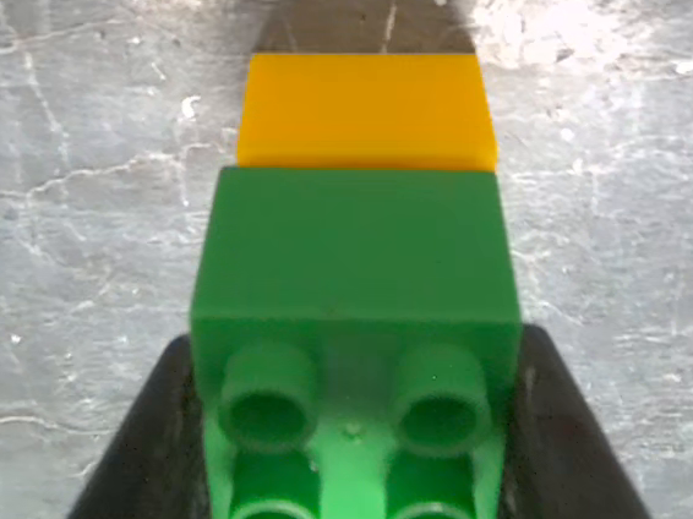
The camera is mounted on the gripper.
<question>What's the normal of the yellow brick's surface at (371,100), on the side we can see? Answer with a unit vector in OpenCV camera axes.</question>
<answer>[0.02, -0.73, -0.68]</answer>
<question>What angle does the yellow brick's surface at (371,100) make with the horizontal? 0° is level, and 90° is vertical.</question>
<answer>86°.</answer>
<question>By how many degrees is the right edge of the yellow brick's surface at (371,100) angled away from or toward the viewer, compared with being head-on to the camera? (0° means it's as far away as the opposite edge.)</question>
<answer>Away by 3°.</answer>
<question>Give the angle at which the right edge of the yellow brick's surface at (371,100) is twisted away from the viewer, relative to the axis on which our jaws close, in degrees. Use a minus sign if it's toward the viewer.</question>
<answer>1</answer>
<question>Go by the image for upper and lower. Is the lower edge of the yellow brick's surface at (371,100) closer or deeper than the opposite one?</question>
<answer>Closer.</answer>
